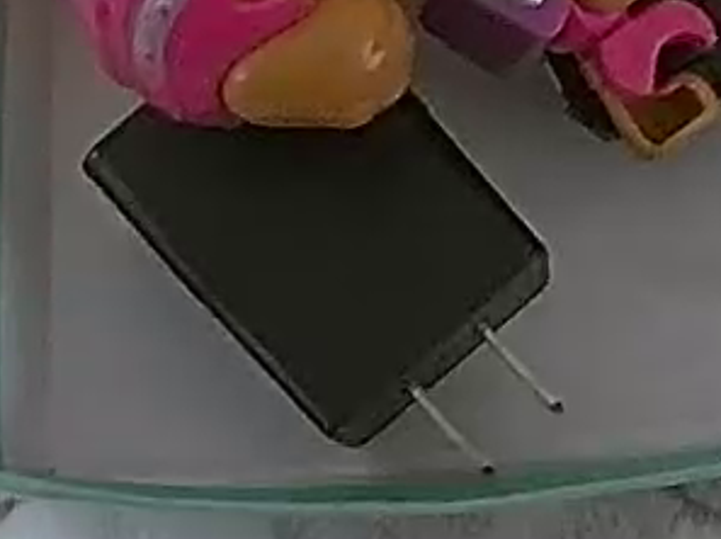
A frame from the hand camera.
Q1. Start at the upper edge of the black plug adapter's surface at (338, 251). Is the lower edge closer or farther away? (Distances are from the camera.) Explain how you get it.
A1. Normal (right, down, forward): (-0.11, -0.17, -0.98)
Result: closer

